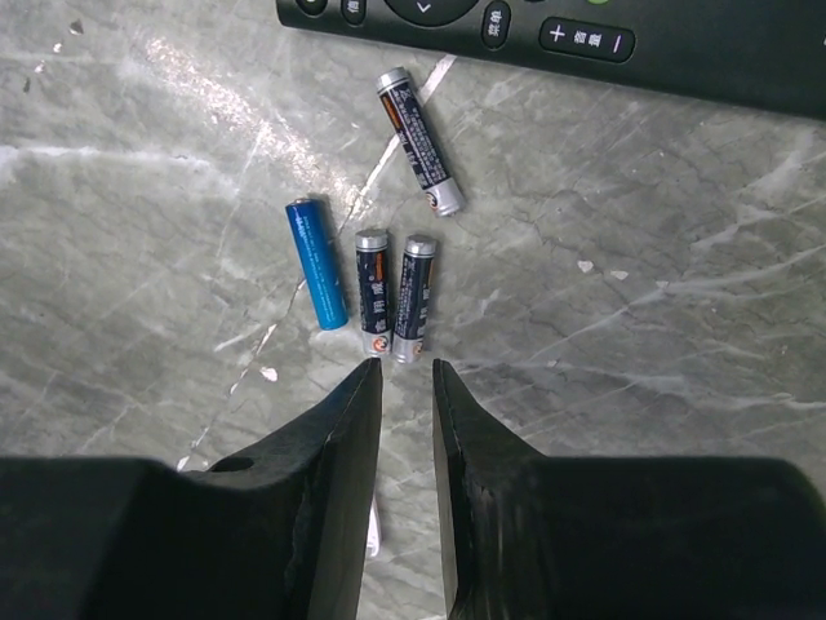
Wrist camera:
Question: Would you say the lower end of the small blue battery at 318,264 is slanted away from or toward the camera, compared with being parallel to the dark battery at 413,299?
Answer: toward

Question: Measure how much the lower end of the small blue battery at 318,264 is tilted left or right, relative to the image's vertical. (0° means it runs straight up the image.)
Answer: right by 15°

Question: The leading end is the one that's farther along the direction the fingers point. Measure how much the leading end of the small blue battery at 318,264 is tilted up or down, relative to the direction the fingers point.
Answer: up by 59°

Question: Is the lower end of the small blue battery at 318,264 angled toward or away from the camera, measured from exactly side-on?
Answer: away

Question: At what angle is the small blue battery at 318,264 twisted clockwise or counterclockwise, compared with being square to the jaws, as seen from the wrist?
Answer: counterclockwise by 12°

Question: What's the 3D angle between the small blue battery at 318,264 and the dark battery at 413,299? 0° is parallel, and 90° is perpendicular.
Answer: 19°

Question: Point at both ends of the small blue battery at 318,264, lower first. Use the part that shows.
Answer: 335,328 and 301,198

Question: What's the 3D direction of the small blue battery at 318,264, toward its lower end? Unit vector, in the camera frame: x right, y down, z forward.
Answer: x=0.19, y=0.93, z=0.33

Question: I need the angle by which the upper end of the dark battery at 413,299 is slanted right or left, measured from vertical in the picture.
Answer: right by 7°

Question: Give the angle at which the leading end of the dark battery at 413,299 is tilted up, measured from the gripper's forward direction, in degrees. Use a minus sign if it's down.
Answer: 67

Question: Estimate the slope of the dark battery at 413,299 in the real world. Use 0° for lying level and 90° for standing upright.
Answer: 3°

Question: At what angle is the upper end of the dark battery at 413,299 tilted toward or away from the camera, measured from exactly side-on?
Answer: toward by 27°

